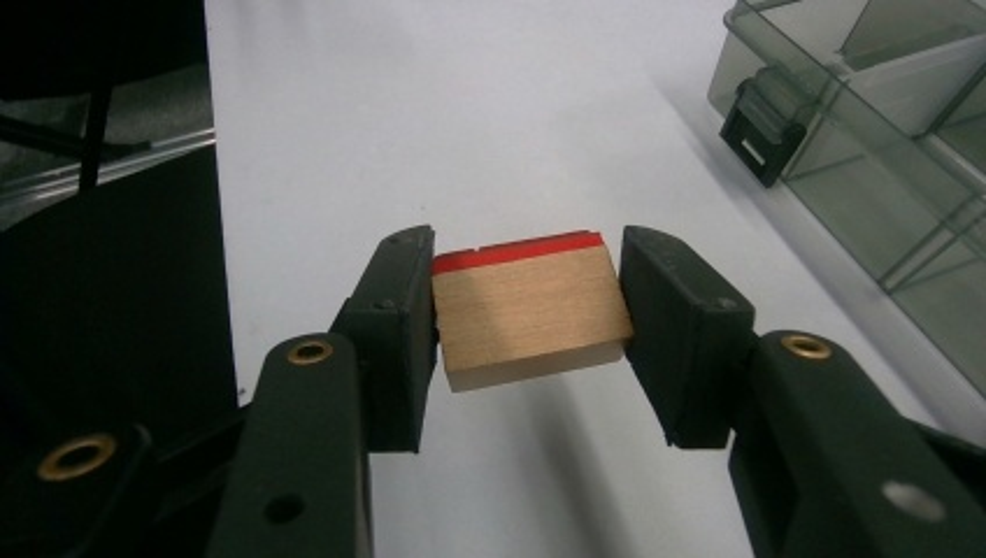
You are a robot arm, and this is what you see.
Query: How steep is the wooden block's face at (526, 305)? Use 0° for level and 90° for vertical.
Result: 8 degrees
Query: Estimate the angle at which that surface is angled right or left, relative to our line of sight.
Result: Right by 5 degrees
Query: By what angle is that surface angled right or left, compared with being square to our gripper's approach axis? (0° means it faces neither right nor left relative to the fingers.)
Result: Right by 1 degree
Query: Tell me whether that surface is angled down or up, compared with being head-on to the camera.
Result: Up
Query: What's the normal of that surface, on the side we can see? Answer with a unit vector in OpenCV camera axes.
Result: (0.03, -0.42, -0.91)
